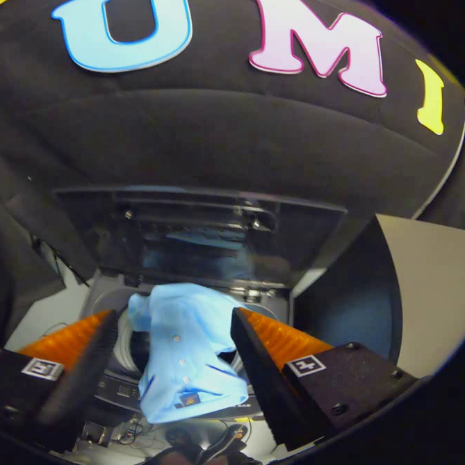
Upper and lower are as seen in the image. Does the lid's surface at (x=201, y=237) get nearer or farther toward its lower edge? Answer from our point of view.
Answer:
farther
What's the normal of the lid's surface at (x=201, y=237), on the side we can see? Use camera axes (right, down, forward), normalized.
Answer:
(-0.02, 0.74, -0.67)
